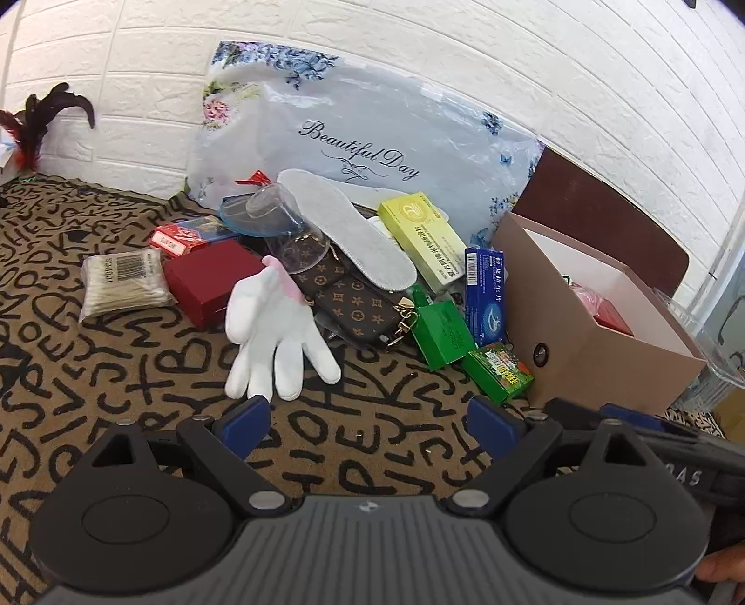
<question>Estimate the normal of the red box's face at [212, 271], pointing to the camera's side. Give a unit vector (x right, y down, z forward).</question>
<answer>(0.30, -0.75, -0.58)</answer>
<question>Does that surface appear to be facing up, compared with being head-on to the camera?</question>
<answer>Yep.</answer>
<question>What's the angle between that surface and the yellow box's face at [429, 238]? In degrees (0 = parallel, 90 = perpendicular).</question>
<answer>24°.</answer>
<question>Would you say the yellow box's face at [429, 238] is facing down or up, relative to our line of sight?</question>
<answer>Up.</answer>
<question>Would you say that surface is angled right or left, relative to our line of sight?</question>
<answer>Right.</answer>
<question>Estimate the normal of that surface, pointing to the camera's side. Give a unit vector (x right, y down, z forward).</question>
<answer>(0.29, -0.44, -0.85)</answer>
